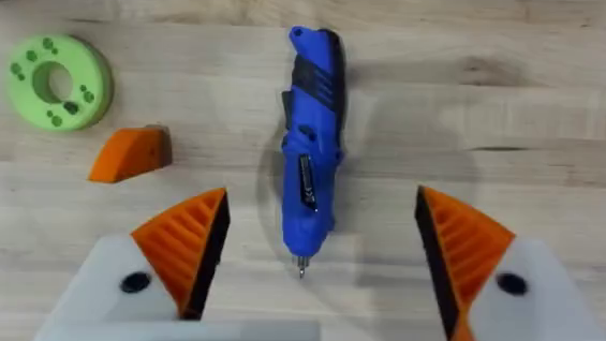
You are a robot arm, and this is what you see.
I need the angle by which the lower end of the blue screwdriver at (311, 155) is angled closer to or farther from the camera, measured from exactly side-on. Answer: 3° farther from the camera
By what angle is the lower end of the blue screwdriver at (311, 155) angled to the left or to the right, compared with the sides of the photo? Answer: 5° to the left
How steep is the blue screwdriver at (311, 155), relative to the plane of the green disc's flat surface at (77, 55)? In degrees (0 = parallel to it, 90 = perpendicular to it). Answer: 4°
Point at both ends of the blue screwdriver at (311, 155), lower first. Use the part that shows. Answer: (300, 277) and (322, 28)
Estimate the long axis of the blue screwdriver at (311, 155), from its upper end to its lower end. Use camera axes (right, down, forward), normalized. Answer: (-0.09, 0.99, 0.08)
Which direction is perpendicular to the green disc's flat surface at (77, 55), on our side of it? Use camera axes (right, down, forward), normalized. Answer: (-0.05, 0.14, -0.99)
